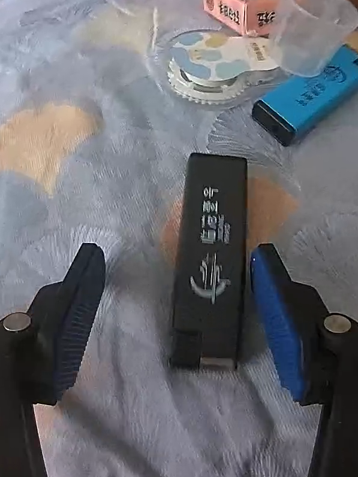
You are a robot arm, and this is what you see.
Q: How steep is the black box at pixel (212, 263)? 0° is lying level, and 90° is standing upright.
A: 1°
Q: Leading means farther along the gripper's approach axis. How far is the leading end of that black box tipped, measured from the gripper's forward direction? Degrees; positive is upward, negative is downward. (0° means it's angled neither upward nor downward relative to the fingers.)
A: 42
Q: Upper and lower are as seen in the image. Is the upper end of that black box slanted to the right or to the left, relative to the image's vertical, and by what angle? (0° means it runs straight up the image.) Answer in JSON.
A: {"direction": "right", "degrees": 3}
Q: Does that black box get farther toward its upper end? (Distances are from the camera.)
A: yep
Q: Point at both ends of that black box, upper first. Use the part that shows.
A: (216, 153) and (206, 371)
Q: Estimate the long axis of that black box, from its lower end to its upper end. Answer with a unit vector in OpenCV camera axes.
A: [0.07, -0.94, 0.35]
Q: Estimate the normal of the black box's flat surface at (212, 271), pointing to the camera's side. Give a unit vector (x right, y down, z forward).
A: [0.01, -0.35, -0.94]
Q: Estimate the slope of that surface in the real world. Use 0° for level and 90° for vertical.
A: 2°
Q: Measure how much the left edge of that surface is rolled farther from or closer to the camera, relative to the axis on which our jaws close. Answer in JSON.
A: {"direction": "farther", "degrees": 1}
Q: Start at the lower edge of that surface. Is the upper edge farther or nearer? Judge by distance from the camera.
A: farther
